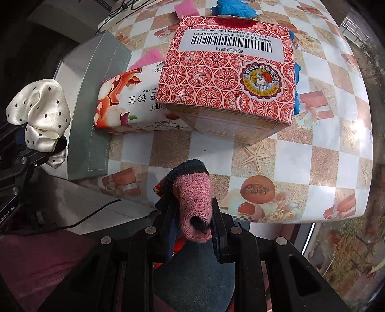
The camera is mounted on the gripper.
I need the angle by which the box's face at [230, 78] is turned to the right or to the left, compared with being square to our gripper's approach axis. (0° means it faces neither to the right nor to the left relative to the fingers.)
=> 16 degrees left
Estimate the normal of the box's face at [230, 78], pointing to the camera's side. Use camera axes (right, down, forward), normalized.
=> x=-0.29, y=0.06, z=-0.96
